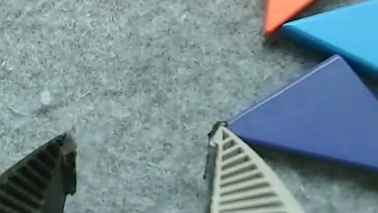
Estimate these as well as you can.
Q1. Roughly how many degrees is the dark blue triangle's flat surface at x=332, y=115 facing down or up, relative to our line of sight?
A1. 6° up.

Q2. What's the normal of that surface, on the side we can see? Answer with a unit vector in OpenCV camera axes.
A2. (-0.01, -0.11, -0.99)

